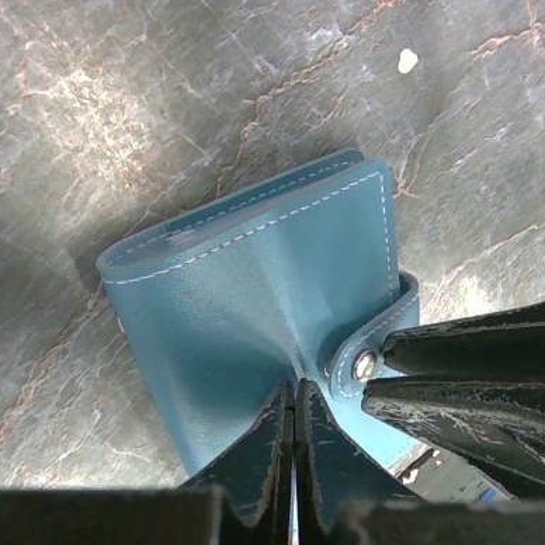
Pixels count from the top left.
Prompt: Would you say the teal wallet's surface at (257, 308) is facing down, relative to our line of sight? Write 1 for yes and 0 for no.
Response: 1

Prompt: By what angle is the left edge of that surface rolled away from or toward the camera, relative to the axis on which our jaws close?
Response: 33 deg toward the camera

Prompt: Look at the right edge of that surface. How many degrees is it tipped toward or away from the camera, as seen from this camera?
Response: 31 deg away from the camera

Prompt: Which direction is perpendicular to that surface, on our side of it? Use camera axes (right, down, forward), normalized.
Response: (0.50, 0.32, -0.80)

